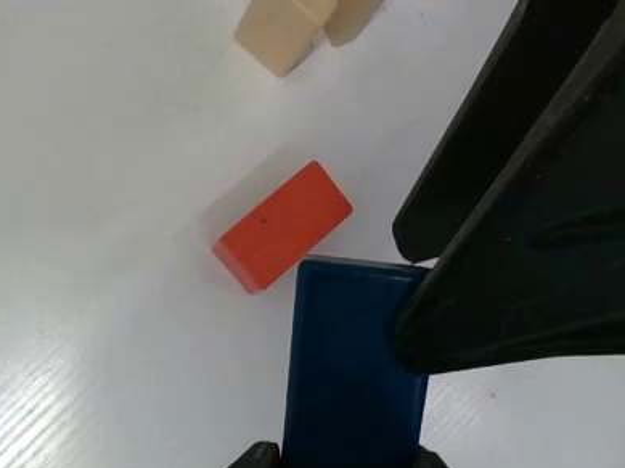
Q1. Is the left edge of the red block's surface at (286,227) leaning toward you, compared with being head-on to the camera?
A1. yes

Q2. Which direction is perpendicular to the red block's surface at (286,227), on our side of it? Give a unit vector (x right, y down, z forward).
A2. (0.28, -0.17, -0.94)

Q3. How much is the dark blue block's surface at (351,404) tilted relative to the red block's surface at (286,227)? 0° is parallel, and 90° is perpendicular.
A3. 23 degrees

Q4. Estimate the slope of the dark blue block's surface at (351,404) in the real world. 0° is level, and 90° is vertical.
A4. 24 degrees

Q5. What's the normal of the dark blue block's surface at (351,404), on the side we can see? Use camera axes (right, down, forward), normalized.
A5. (-0.05, 0.04, -1.00)

